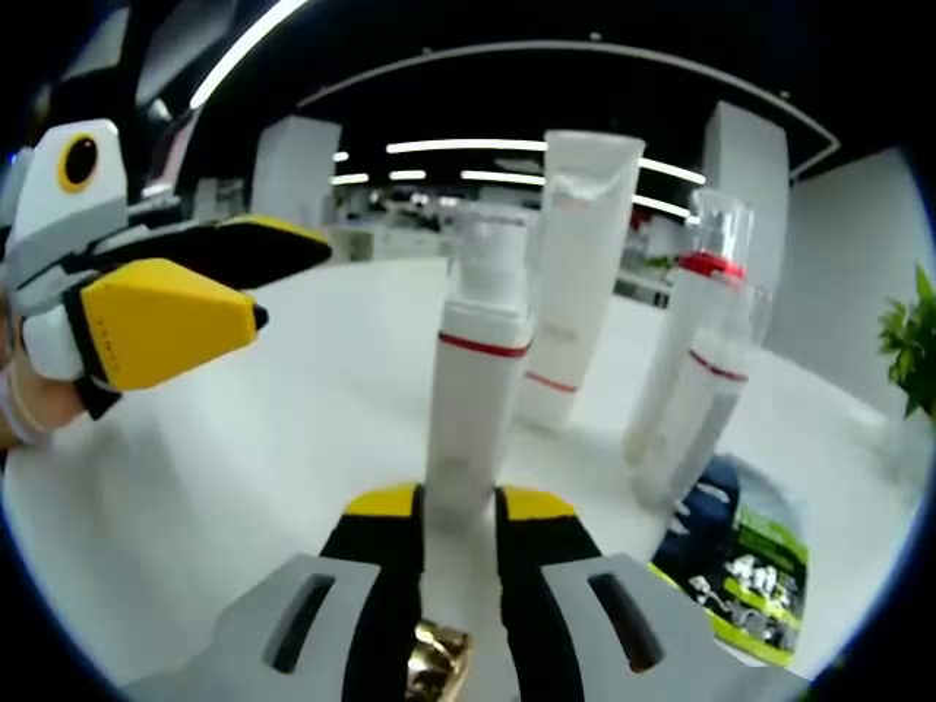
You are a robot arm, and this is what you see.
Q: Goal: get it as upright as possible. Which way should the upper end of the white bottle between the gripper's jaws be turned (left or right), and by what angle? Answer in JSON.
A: {"turn": "none", "degrees": 0}
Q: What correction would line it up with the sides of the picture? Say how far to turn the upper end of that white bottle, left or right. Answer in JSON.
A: {"turn": "left", "degrees": 9}
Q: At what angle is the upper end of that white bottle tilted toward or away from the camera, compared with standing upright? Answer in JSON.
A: {"direction": "away", "degrees": 4}
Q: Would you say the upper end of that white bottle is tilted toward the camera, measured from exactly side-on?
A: yep
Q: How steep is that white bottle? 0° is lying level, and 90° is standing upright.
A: 86 degrees
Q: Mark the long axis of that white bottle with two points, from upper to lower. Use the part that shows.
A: 502,205 and 452,521
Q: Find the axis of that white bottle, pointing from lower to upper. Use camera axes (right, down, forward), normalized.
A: x=0.13, y=-0.94, z=-0.32
